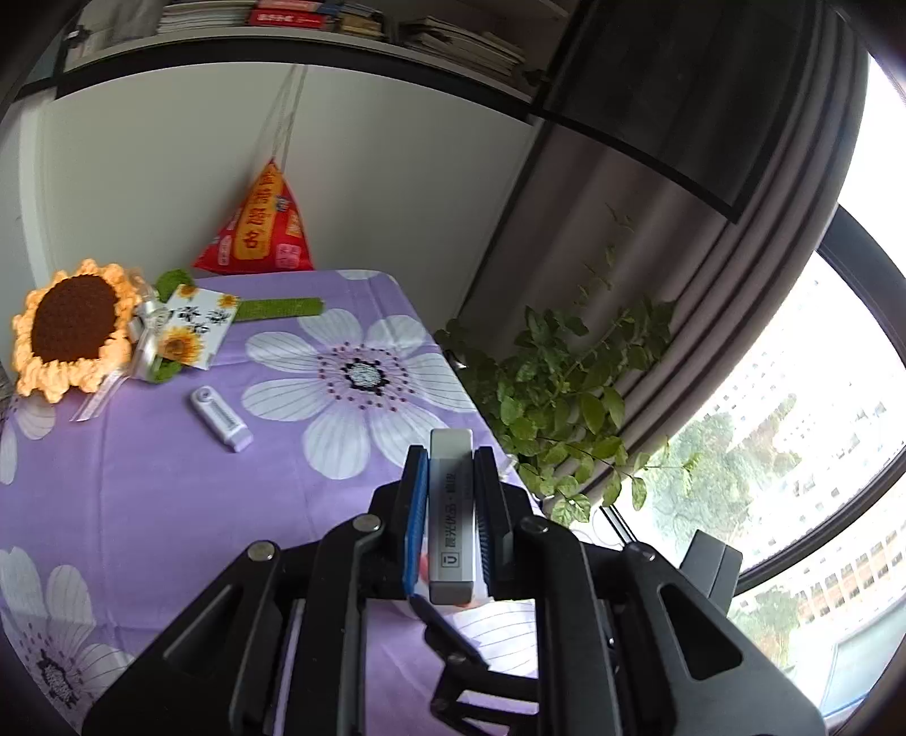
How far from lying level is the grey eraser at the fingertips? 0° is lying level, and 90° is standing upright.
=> 18 degrees
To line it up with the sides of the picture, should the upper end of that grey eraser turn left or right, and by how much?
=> 0 degrees
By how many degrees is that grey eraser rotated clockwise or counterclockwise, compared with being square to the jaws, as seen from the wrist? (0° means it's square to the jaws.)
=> 0 degrees
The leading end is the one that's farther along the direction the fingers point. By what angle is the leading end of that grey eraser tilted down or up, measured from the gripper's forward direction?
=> up by 47 degrees
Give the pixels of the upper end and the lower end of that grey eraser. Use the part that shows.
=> (450, 428) and (451, 604)
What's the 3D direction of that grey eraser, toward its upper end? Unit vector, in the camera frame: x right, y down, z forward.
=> [0.00, -0.88, 0.47]
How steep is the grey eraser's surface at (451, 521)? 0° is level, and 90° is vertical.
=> 26 degrees
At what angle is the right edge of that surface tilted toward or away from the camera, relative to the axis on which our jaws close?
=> 0 degrees
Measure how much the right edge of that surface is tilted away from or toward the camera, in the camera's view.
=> 0 degrees
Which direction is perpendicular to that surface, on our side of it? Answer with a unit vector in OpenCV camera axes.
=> [0.01, -0.47, -0.88]
